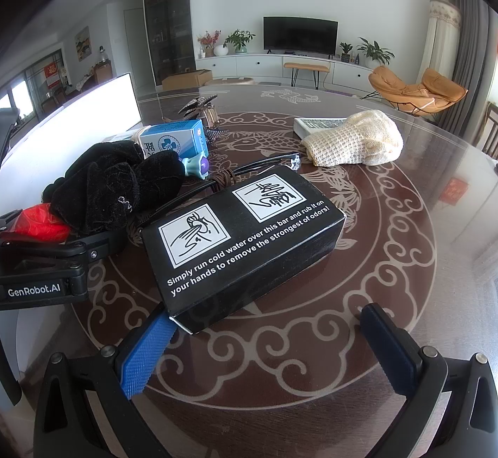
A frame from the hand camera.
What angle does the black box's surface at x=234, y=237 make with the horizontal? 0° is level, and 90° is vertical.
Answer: 1°
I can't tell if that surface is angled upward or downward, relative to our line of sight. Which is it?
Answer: Up
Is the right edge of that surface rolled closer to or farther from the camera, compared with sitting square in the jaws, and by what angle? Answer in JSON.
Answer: {"direction": "closer", "degrees": 1}
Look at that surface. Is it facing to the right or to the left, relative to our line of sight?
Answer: Left
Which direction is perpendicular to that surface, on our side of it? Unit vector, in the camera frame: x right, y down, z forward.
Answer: (-0.08, -0.63, -0.77)
